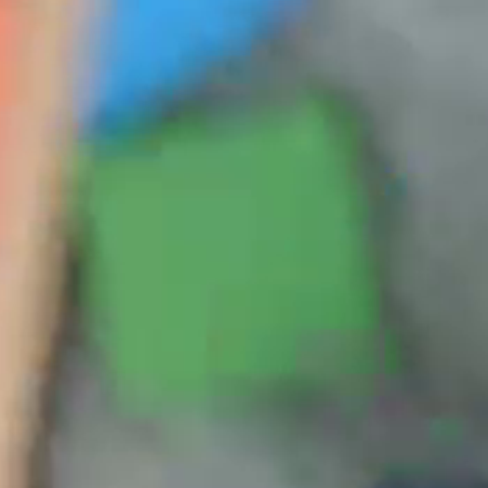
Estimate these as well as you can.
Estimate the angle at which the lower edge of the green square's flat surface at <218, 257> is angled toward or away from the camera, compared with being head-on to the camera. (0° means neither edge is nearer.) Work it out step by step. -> Normal (right, down, forward): [0.07, 0.00, -1.00]
Result: 1° away from the camera
